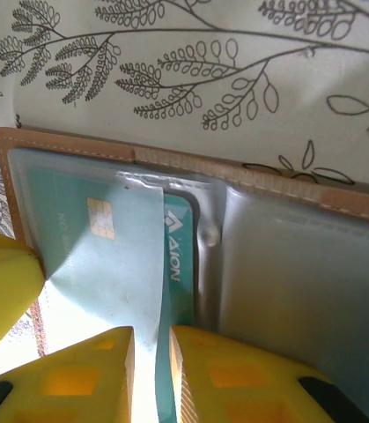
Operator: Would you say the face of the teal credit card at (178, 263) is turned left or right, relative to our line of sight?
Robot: left
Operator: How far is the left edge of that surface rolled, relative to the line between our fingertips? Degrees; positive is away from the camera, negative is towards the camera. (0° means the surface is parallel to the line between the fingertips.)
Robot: 35
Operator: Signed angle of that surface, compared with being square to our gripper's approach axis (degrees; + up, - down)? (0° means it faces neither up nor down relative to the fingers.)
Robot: -1
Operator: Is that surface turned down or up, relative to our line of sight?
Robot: down
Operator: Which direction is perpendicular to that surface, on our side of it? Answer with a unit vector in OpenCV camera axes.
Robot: x=-0.49, y=0.37, z=-0.79
